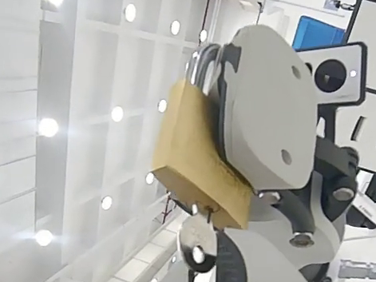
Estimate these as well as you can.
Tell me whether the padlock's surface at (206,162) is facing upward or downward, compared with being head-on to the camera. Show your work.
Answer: Normal (right, down, forward): [0.75, -0.31, -0.59]
Result: upward
